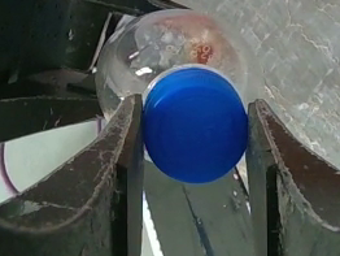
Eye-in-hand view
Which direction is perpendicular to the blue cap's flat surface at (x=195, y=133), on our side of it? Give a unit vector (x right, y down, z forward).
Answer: [-0.08, 0.24, -0.97]
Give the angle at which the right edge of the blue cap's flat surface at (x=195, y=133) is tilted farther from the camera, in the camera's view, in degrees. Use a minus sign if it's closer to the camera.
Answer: -2
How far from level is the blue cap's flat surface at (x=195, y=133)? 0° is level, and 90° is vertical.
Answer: 51°
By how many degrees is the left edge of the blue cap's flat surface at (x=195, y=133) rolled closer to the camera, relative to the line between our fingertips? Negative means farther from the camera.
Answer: -1
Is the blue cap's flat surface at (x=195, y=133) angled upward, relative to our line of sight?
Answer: no
